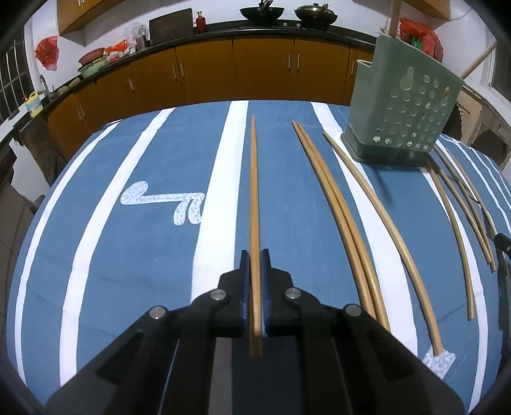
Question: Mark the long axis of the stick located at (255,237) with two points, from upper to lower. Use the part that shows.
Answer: (253,116) and (257,356)

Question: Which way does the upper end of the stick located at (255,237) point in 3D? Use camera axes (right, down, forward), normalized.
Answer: [-0.02, -0.77, 0.64]

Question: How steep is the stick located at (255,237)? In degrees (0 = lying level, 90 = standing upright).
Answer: 2°

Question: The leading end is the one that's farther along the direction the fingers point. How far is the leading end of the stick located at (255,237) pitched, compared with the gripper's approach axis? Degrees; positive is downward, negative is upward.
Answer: -35

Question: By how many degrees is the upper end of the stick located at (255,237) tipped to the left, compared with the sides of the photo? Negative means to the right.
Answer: 1

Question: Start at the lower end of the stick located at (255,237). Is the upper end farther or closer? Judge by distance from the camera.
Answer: farther

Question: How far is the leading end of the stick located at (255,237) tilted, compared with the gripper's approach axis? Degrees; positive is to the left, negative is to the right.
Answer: 1

